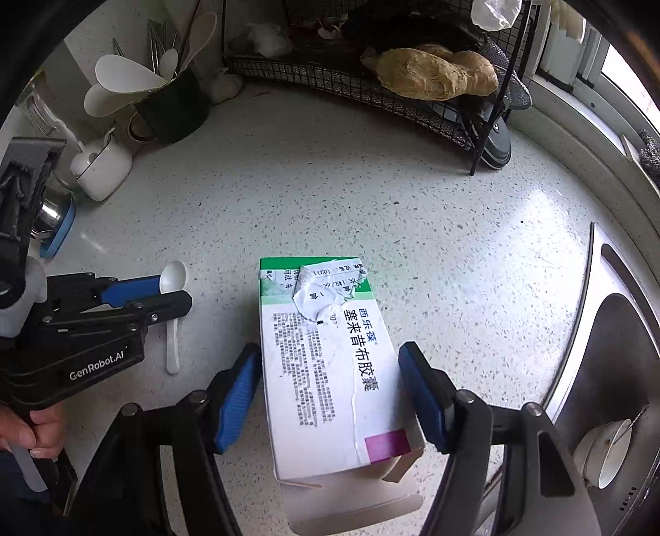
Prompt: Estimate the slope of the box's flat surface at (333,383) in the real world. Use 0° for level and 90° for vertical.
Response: 24 degrees.

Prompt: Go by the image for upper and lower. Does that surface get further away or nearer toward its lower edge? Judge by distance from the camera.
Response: Nearer.

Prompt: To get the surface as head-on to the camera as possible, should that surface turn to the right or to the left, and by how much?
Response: Turn it 7 degrees left.

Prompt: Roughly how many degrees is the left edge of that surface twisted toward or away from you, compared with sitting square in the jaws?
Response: 6 degrees toward.

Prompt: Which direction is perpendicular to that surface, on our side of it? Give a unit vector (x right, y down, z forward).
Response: (0.10, -0.69, -0.72)

